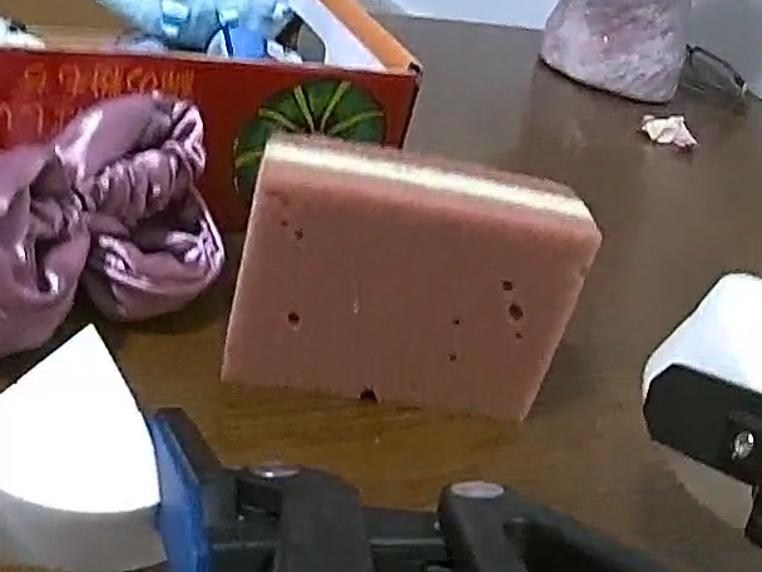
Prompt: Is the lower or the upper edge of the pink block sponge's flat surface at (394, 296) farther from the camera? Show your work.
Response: Normal (right, down, forward): (0.10, 0.52, -0.85)
Result: lower

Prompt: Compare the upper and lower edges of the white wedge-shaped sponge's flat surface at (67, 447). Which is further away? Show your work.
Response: Normal (right, down, forward): (0.20, -0.88, -0.42)
Result: upper

